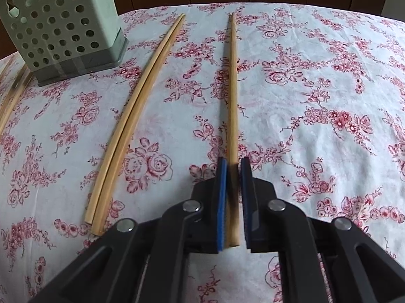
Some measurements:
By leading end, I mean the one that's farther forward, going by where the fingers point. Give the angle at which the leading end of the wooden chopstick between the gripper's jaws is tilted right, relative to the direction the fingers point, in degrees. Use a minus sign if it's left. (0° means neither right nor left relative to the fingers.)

0

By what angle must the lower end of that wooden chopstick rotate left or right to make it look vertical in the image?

0°

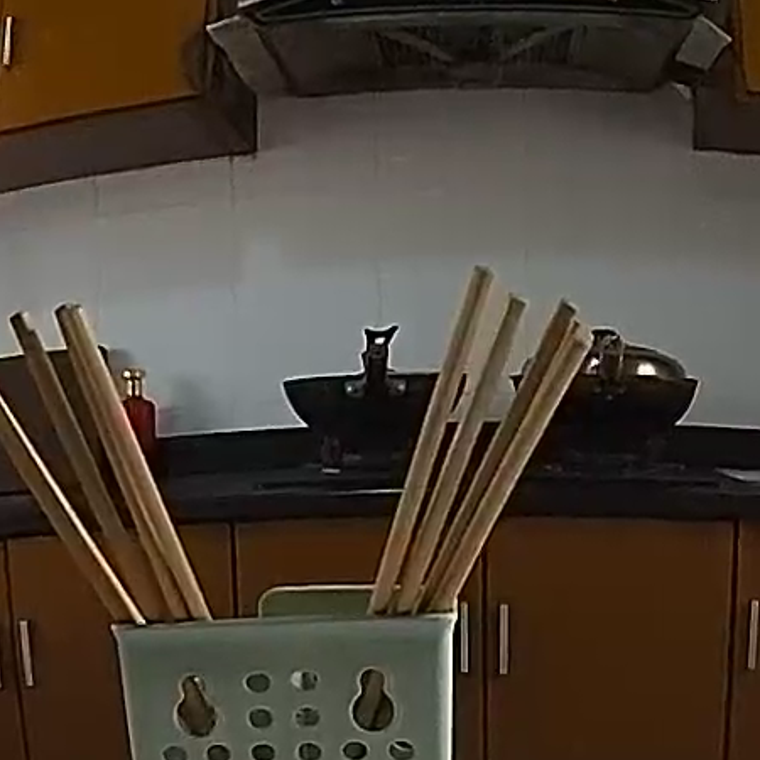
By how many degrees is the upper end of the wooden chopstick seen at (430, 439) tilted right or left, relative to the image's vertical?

Right by 17°

